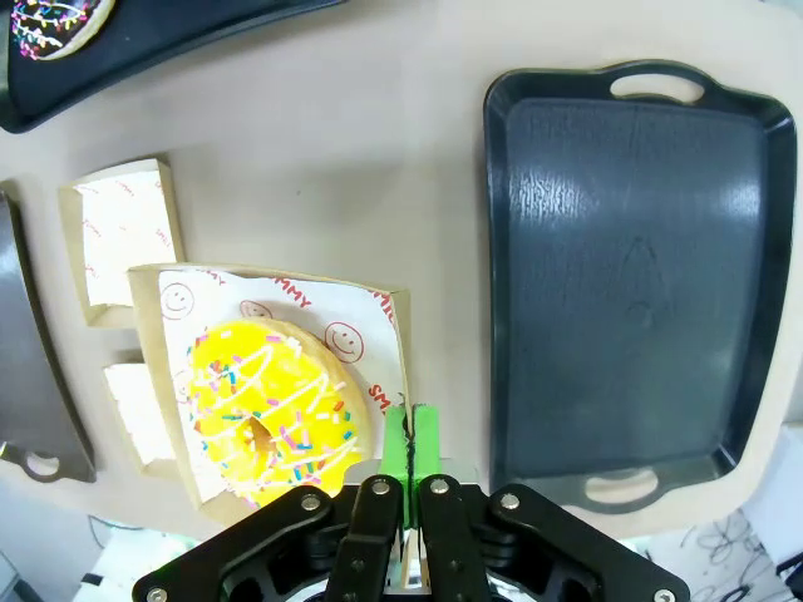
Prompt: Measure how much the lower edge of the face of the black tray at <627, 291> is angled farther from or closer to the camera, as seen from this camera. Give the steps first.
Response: Normal (right, down, forward): [-0.07, 0.33, -0.94]
Result: Farther by 19°.

